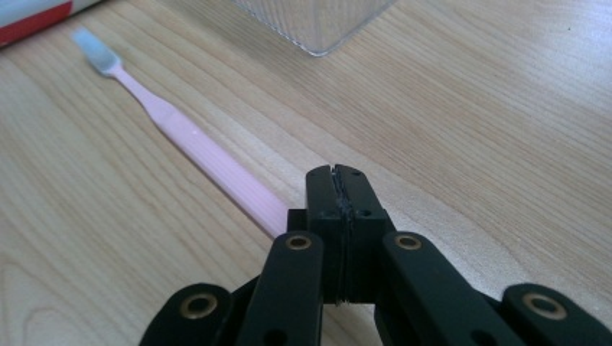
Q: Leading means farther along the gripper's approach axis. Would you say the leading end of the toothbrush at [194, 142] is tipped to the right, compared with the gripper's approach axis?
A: Nope
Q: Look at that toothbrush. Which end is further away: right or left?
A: Left
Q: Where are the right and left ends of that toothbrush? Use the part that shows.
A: [286, 229] and [77, 31]
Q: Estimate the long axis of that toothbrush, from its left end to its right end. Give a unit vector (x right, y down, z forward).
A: x=0.72, y=0.59, z=-0.36
